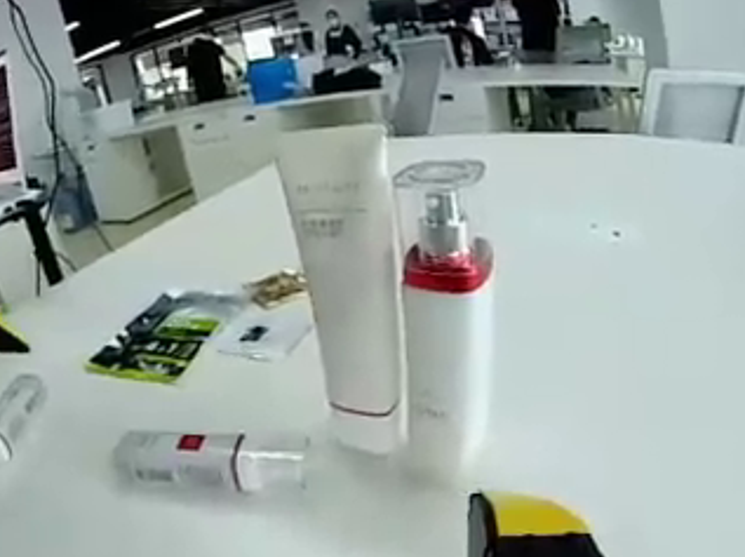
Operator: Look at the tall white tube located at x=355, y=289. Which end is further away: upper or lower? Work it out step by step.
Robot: Ends: upper x=328, y=126; lower x=369, y=454
Axis, lower to upper (right, down, forward): x=-0.11, y=-0.92, z=-0.38
Result: lower
